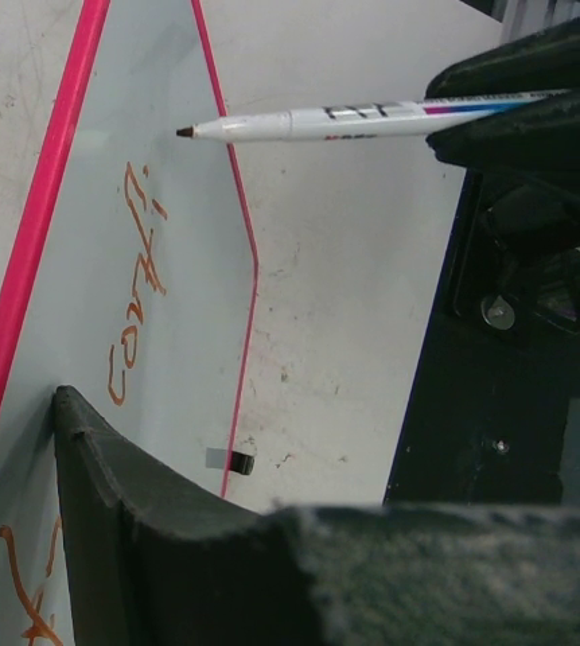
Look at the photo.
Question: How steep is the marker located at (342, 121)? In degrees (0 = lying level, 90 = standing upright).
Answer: 21 degrees.

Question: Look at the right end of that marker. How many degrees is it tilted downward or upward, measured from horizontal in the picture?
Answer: 5 degrees upward.

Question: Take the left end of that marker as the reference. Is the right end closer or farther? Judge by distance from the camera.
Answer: Farther.

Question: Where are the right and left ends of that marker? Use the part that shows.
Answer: (563, 100) and (176, 136)

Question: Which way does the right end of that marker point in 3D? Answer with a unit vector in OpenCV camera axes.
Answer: x=0.97, y=-0.03, z=0.25

